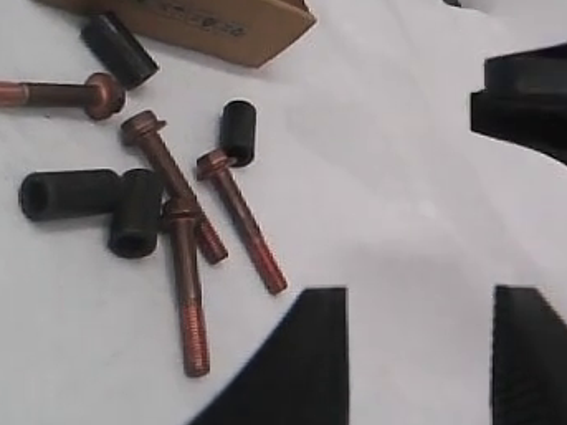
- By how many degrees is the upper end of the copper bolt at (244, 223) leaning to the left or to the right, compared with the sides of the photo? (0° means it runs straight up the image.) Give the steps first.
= Ends: upper (209, 154); lower (280, 292)
Result: To the left by 27 degrees.
